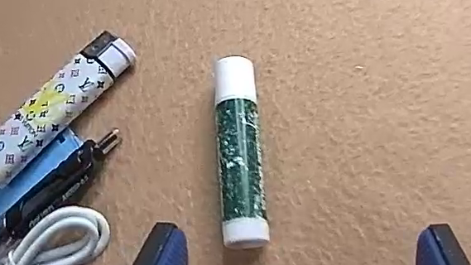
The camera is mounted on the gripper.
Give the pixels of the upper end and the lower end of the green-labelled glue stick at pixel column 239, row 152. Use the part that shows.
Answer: column 232, row 56 and column 246, row 248
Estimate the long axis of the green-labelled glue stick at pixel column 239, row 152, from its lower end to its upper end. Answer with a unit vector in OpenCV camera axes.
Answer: (-0.06, -0.90, 0.42)
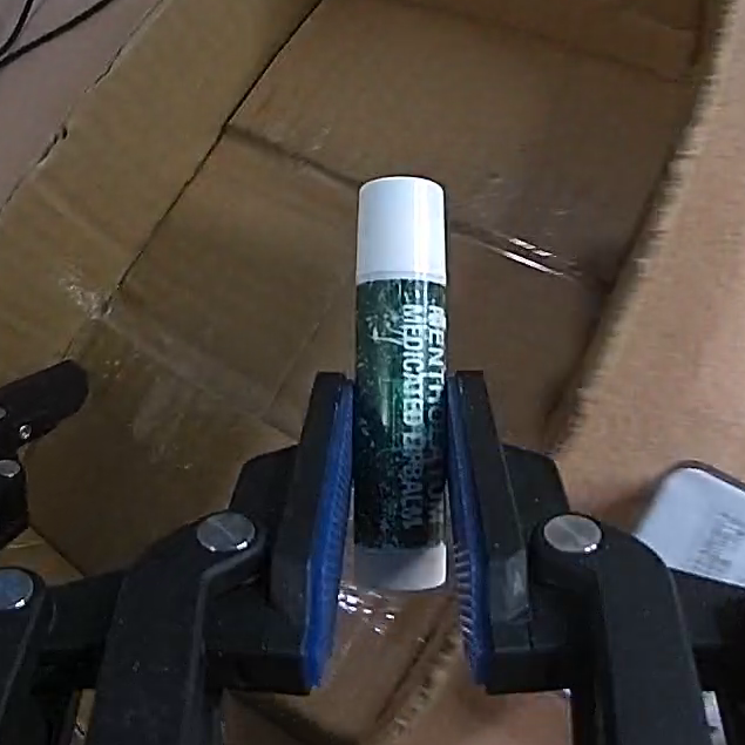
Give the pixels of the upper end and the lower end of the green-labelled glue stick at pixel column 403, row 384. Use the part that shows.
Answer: column 407, row 176 and column 398, row 591
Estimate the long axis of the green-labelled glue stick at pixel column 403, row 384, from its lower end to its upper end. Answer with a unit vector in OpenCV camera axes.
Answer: (0.03, -0.99, 0.14)
